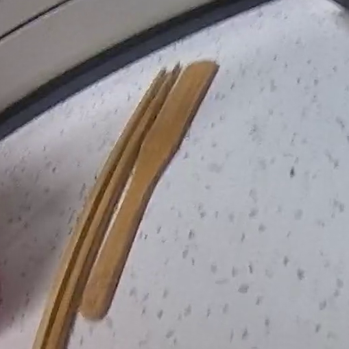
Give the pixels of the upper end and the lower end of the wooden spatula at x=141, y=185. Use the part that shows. x=206, y=58 and x=89, y=319
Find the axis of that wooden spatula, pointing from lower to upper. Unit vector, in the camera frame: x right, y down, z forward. [0.31, -0.72, 0.62]
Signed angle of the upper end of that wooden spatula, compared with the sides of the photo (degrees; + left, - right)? -24
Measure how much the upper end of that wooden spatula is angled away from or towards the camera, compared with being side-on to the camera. away by 39°
